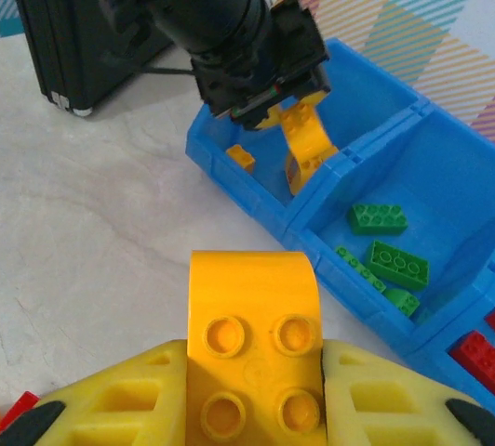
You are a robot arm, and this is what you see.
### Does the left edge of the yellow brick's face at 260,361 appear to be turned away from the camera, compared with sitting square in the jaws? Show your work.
Normal (right, down, forward): [0.15, -0.32, -0.94]
Line between the fingertips: [1.00, -0.01, -0.01]
Result: no

